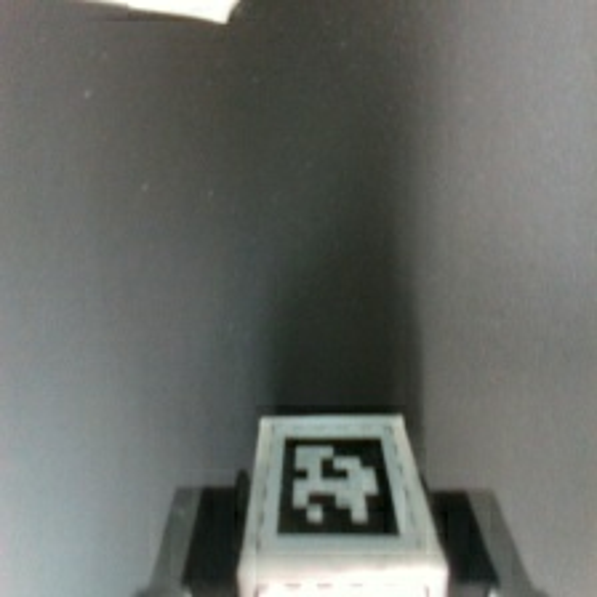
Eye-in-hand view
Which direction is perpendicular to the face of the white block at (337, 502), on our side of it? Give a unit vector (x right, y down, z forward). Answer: x=0.03, y=-0.96, z=-0.29
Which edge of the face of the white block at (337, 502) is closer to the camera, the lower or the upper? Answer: Lower.
